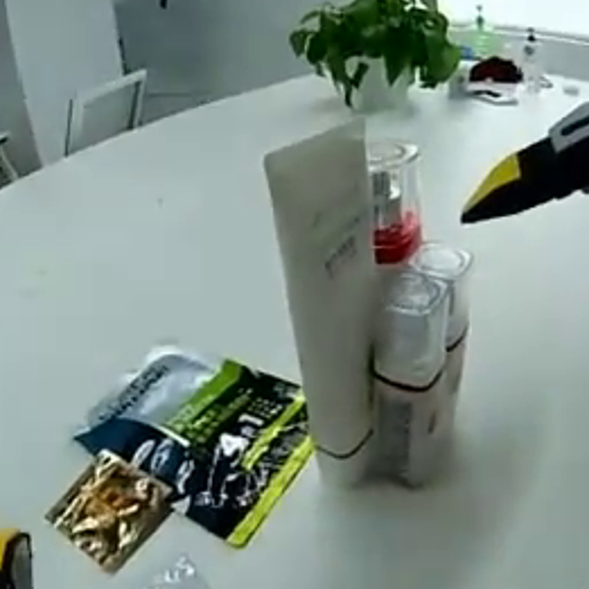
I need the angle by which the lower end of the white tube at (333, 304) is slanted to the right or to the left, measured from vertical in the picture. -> 5° right
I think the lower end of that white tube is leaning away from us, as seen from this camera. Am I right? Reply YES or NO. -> YES
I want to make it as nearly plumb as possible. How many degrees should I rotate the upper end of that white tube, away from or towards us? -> Turn it 4° towards us
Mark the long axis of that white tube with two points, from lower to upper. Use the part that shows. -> (348, 484) and (318, 123)
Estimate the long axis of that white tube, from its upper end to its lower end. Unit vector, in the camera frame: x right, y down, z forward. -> x=0.11, y=0.87, z=0.49
